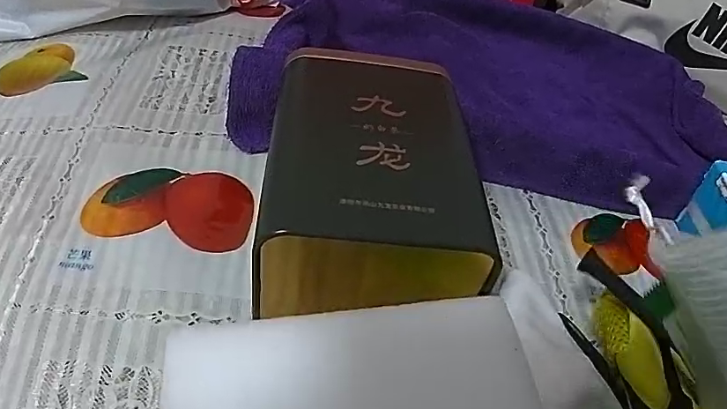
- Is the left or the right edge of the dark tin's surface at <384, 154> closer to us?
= Left
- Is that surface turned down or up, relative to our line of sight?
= Up
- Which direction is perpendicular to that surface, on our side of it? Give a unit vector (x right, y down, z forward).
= [0.15, -0.71, -0.68]
